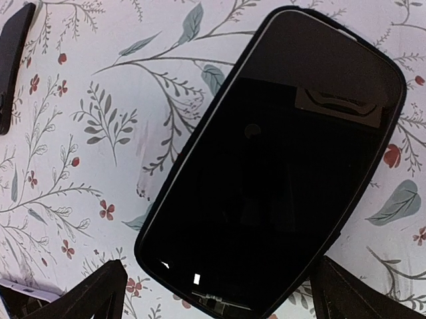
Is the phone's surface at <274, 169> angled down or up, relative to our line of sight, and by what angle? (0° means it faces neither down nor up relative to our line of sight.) 4 degrees down
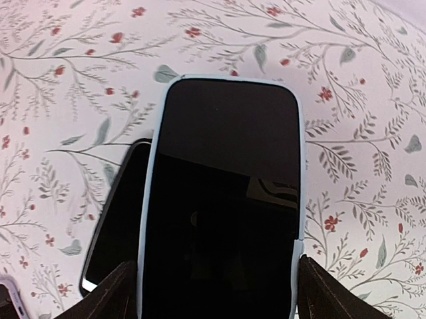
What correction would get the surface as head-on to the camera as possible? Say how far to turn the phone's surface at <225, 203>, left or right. turn it 4 degrees left
